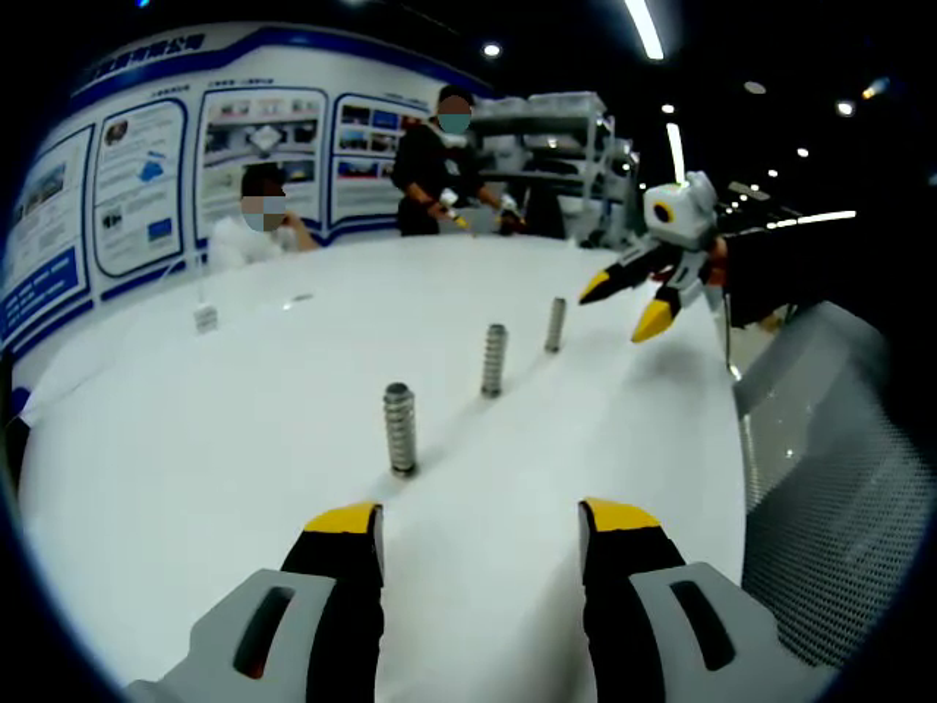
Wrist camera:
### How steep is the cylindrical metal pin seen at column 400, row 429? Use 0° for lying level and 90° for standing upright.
88 deg.

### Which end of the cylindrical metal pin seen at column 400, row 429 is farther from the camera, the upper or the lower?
Lower.

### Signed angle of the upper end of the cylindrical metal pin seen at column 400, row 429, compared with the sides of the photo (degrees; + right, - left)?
-4

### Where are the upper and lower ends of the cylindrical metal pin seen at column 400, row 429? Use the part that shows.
column 398, row 382 and column 404, row 475

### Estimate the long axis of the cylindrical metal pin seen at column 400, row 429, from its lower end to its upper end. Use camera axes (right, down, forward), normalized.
(0.09, -0.88, -0.46)

